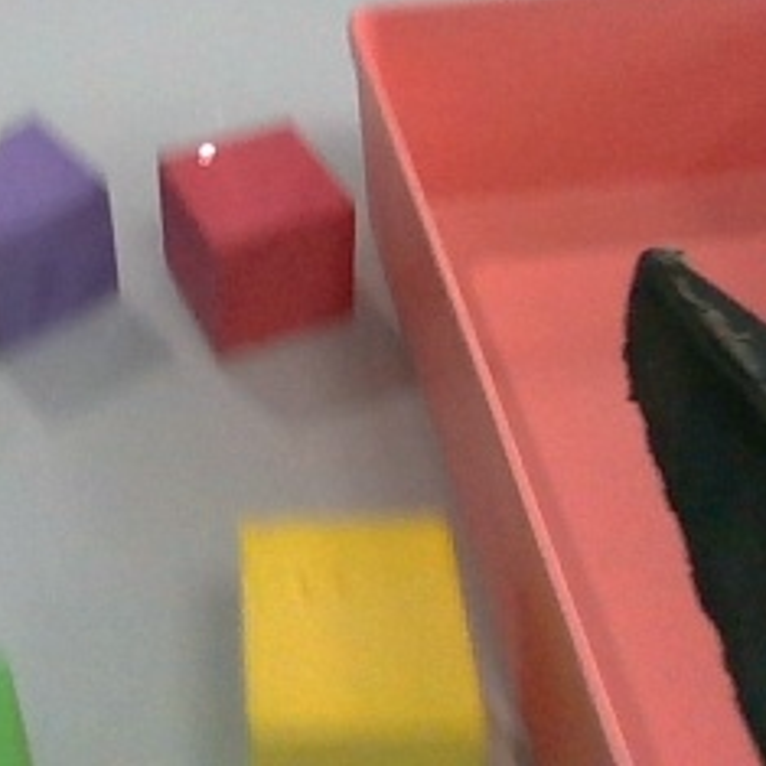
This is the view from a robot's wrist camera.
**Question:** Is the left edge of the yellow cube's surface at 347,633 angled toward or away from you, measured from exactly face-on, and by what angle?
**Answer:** Toward me by 4 degrees

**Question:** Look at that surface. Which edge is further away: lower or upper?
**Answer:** The upper edge

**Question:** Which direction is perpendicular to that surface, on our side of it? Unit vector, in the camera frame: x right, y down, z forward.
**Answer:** x=0.07, y=-0.62, z=-0.78

